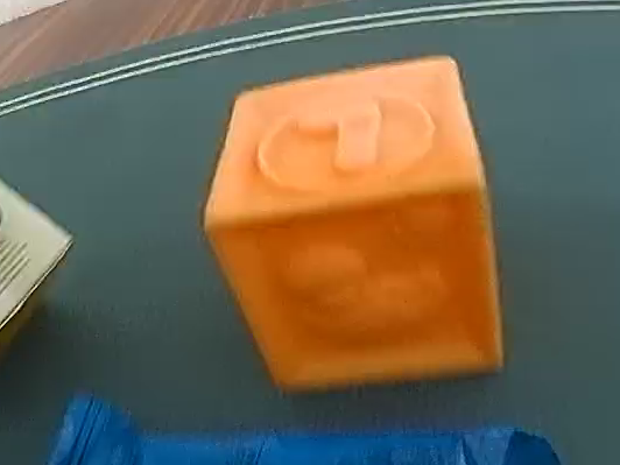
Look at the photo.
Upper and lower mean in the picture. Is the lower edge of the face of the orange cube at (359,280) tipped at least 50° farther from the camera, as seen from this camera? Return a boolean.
False
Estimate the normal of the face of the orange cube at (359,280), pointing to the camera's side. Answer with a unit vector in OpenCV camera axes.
x=-0.05, y=0.62, z=-0.79
